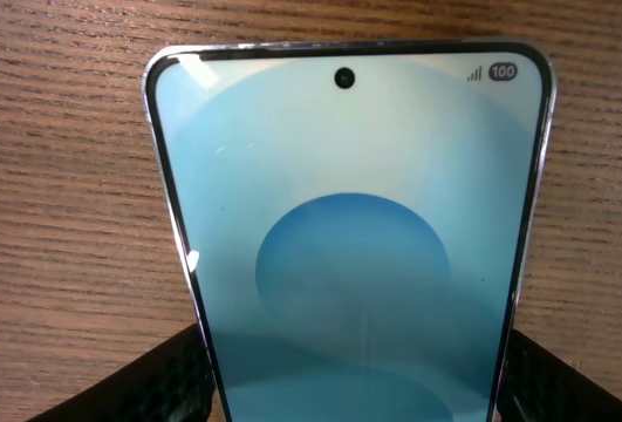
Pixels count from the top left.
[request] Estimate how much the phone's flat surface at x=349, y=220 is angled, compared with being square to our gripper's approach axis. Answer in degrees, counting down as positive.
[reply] -4
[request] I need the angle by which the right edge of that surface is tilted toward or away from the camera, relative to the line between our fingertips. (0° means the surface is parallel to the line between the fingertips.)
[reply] 0 deg
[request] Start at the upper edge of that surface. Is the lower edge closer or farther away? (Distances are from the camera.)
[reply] farther away
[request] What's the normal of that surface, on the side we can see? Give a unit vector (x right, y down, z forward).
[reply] (-0.12, 0.37, -0.92)
